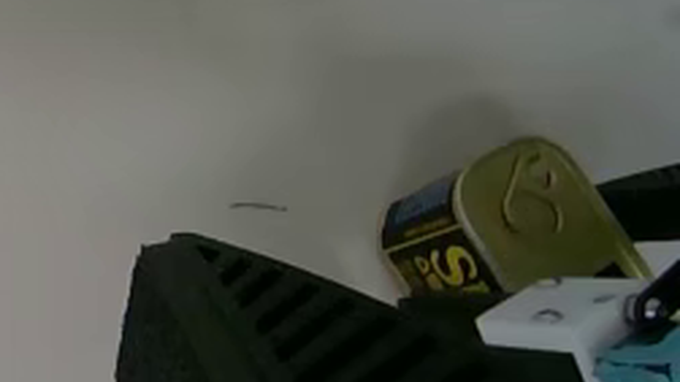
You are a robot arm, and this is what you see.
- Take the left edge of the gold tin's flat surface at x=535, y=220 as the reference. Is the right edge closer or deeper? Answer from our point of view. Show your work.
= Normal (right, down, forward): (0.36, -0.31, -0.88)
Result: Deeper.
